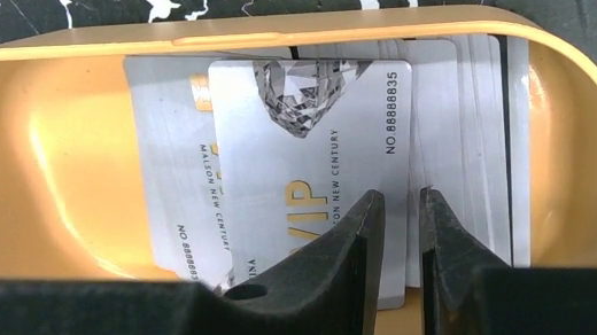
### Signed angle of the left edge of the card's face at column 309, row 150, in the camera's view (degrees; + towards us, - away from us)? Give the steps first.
Normal (right, down, forward): (-0.17, 0.42, -0.89)
Result: -10

